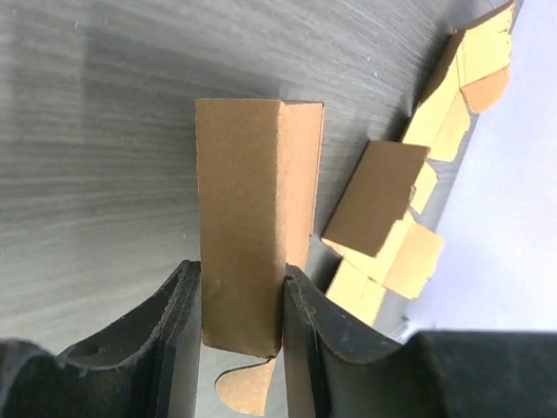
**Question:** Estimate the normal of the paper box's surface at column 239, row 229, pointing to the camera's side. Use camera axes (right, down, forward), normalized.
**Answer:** [-0.12, 0.20, -0.97]

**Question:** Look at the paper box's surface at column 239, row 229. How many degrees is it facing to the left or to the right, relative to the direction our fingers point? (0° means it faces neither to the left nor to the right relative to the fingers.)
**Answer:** 15° left.

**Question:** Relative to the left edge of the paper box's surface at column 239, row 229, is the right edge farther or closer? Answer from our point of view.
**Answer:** Closer.

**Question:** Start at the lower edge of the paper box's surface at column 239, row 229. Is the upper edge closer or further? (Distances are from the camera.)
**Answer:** Closer.

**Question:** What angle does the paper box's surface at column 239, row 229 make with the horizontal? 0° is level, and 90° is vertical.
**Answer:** 62°.

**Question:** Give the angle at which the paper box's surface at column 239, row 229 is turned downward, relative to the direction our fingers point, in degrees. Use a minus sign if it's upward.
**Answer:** -37

